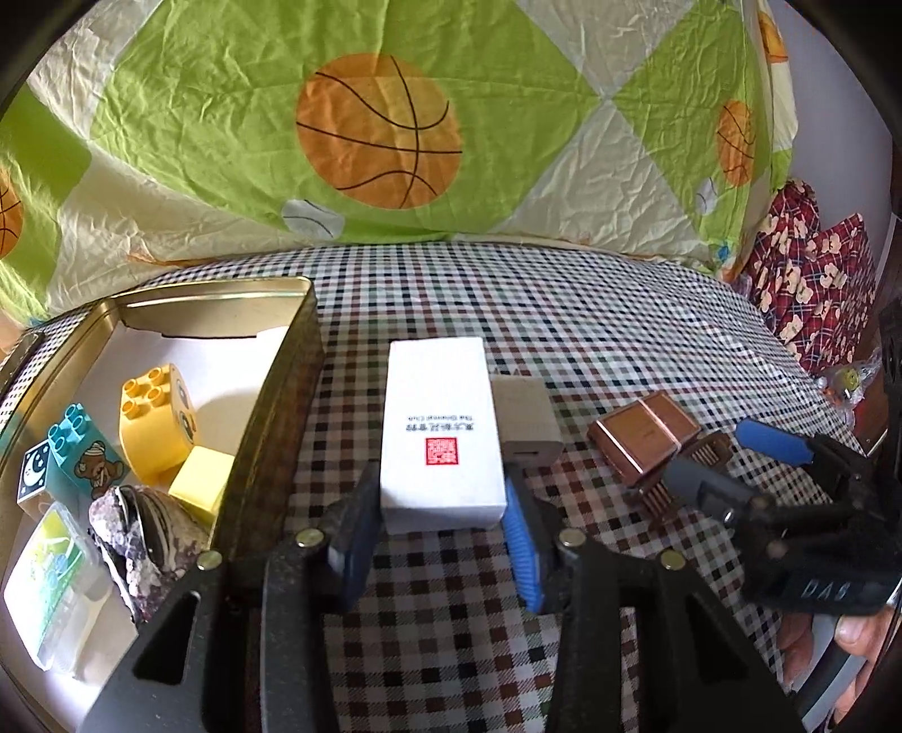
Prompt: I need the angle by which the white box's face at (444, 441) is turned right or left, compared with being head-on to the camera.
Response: Right by 1°.

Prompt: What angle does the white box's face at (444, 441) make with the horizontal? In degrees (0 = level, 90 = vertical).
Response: 9°.

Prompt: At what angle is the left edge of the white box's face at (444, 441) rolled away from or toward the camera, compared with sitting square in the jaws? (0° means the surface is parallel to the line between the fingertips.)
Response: 0°.

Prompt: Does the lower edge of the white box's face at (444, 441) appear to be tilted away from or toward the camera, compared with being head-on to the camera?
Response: Toward.

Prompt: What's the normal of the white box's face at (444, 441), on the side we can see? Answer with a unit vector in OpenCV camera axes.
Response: x=0.03, y=-0.67, z=-0.75

